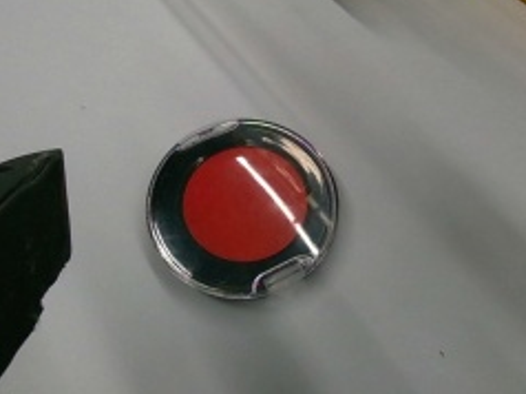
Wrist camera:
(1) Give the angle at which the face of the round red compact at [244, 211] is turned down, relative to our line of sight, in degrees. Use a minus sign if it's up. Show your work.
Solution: Normal (right, down, forward): [0.01, -0.39, -0.92]
Result: -21
